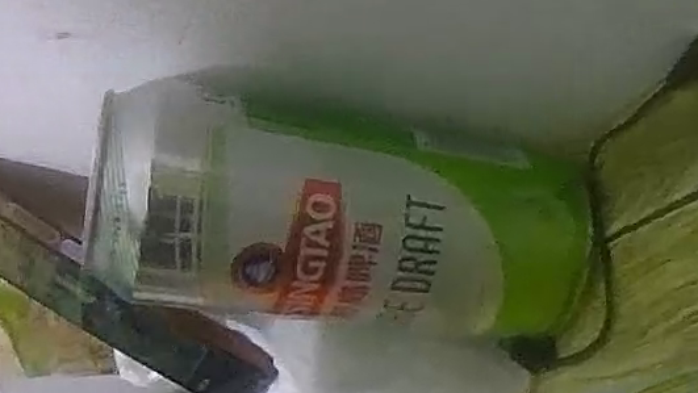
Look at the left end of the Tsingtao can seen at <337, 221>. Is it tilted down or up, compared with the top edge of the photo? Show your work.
Ends: left <91, 179>; right <589, 261>
Result: Up

